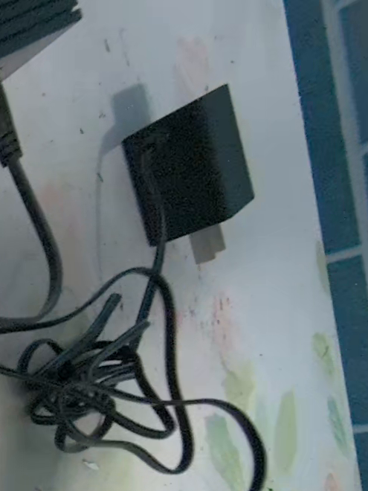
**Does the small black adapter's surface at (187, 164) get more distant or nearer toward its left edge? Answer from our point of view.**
More distant.

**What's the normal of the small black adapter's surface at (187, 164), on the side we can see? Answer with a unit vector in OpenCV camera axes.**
[-0.17, 0.20, -0.97]

